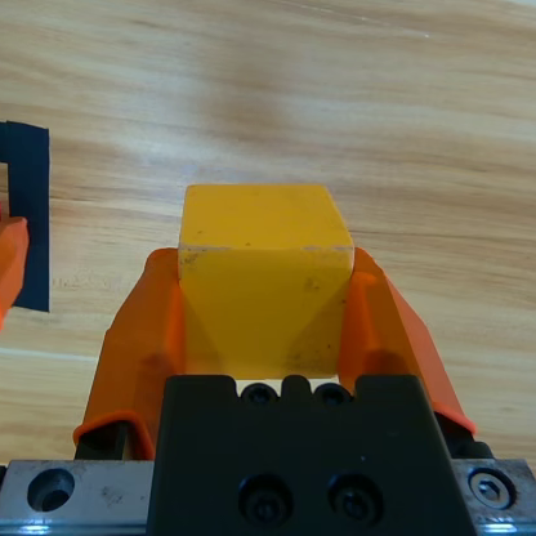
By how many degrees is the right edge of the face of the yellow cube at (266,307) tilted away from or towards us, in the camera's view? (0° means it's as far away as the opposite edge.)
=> 4° away from us
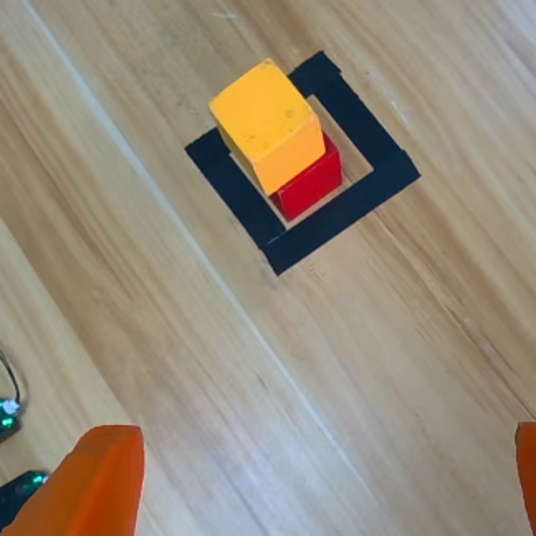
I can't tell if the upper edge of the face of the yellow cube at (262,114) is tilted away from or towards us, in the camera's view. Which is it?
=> Away from us
